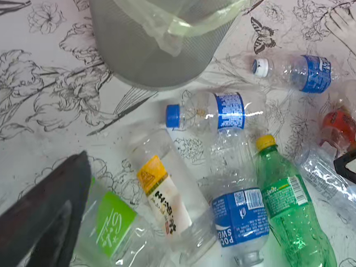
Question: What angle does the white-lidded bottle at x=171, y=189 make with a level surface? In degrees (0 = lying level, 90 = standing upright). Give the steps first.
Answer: Ends: upper x=142, y=134; lower x=204, y=253
Axis, lower to upper (right, down, forward): x=-0.54, y=-0.83, z=0.15
Up: x=0.16, y=-0.32, z=-0.93
Result: 3°.

